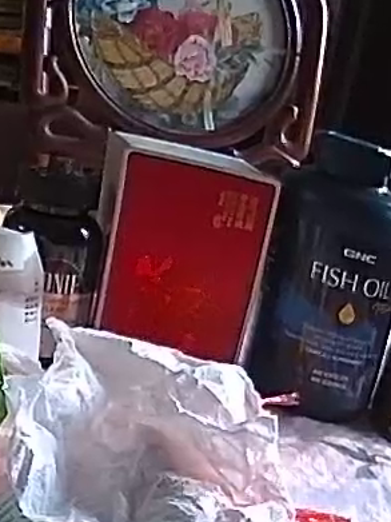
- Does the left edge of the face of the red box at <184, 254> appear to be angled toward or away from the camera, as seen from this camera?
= toward the camera
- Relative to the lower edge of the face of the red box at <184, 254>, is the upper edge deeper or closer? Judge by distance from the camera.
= closer
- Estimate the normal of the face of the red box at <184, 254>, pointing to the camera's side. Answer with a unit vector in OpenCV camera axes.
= [0.20, 0.27, -0.94]
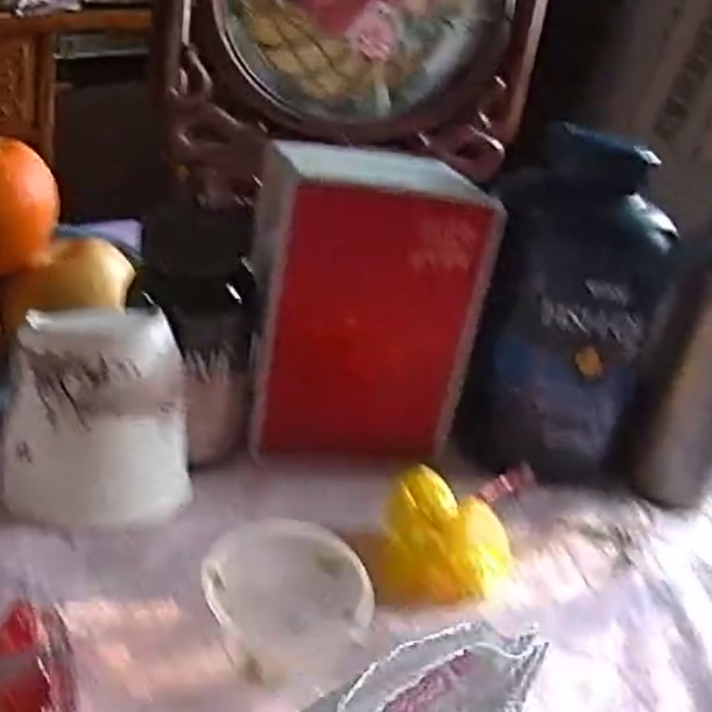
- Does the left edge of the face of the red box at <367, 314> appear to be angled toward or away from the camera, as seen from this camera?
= toward the camera
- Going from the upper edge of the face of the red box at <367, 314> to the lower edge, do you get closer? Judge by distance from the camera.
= no
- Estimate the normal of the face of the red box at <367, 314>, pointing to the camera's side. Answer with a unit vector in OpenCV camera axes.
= [0.23, 0.43, -0.88]
